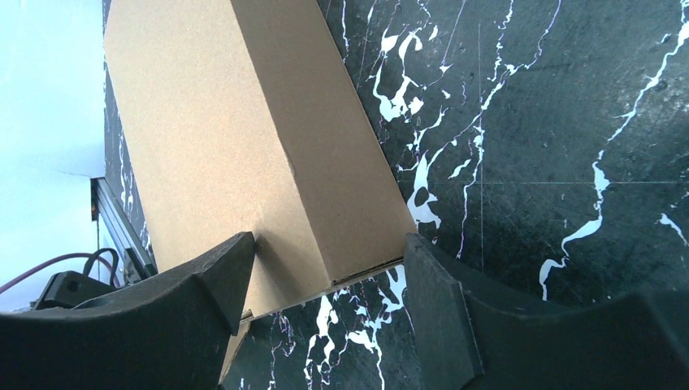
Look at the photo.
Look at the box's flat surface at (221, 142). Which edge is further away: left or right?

the left edge

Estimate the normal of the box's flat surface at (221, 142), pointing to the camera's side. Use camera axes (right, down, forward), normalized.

[-0.68, 0.09, -0.73]

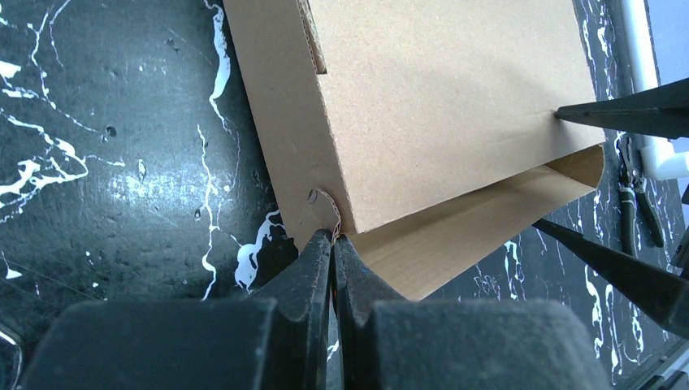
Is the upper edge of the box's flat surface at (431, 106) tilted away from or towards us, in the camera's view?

away from us

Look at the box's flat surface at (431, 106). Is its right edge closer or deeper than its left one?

deeper

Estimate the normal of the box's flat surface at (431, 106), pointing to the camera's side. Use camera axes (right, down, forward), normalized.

[0.55, -0.14, -0.82]

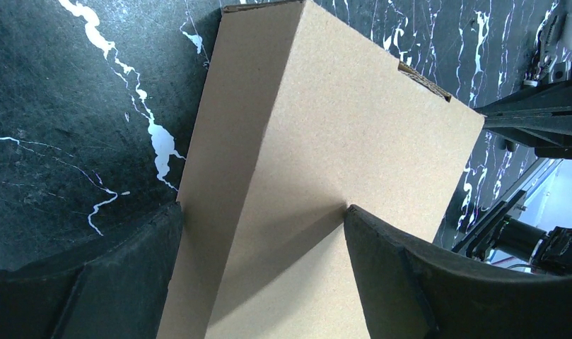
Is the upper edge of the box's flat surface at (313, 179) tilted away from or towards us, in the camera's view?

towards us

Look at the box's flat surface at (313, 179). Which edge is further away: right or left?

the right edge

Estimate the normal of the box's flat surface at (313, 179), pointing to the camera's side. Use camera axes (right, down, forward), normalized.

[0.61, 0.33, -0.73]

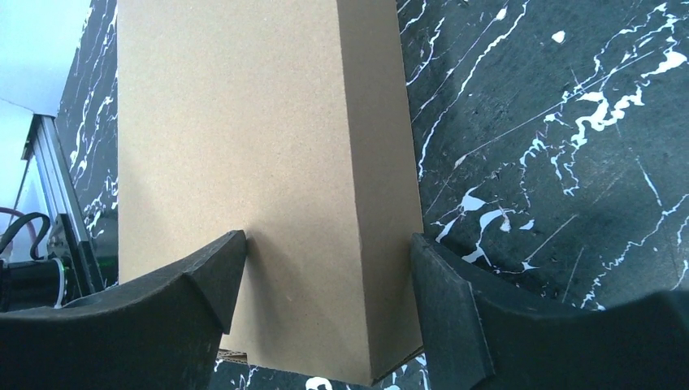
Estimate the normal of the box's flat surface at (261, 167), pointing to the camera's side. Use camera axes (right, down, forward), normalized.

[-0.56, -0.05, -0.83]

